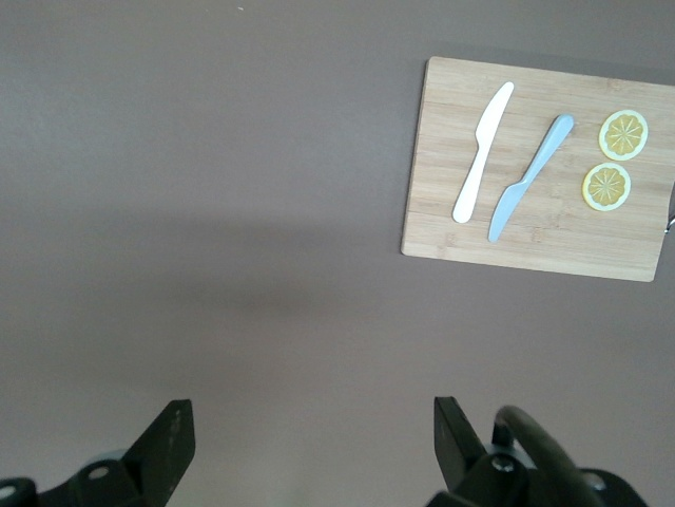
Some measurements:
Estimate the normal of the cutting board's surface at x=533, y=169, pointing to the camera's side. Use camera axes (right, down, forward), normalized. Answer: x=0.01, y=0.18, z=-0.98
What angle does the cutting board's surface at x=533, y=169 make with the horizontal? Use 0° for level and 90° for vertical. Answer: 1°
